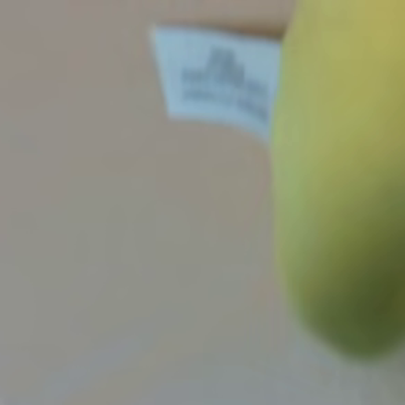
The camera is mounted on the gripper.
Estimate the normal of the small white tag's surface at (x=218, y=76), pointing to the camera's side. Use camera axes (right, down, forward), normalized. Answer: (-0.27, 0.23, -0.94)
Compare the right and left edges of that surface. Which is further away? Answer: the left edge
